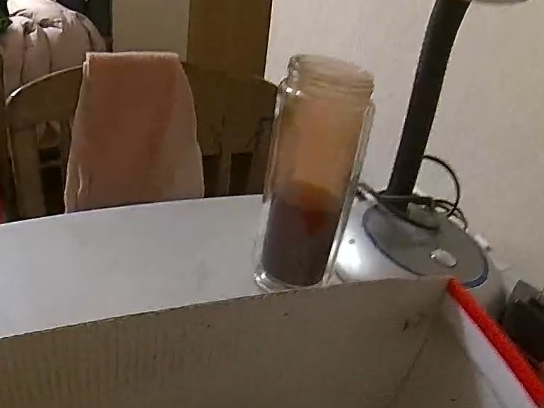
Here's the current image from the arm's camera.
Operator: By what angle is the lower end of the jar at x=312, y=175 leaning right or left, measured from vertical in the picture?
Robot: left by 11°
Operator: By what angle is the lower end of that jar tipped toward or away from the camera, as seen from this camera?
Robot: away by 24°
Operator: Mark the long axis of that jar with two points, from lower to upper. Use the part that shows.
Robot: x=285, y=293 and x=332, y=57
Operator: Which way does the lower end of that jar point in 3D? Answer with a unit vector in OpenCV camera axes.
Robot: (-0.17, 0.88, 0.45)
